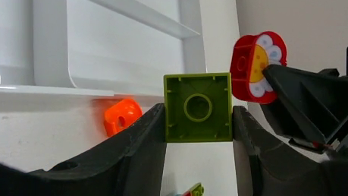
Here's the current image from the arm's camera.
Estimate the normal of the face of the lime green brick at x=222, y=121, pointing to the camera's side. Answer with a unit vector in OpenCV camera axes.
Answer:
x=-0.23, y=-0.08, z=-0.97
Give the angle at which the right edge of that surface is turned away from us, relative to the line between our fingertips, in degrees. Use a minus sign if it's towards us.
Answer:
-5
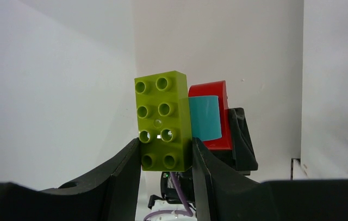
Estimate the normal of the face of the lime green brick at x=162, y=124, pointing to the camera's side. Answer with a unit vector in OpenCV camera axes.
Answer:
x=-0.29, y=-0.06, z=-0.96
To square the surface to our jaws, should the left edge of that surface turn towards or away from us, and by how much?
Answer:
turn it 16 deg towards us
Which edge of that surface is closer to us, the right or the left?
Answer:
right
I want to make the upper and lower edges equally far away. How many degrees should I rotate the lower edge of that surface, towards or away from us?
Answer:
0 deg
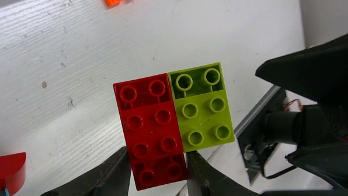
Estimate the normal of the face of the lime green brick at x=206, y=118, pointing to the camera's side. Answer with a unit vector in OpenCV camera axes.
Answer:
x=0.06, y=-0.02, z=-1.00
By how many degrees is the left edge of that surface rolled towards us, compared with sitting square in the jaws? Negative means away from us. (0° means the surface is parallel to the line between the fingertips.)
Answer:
3
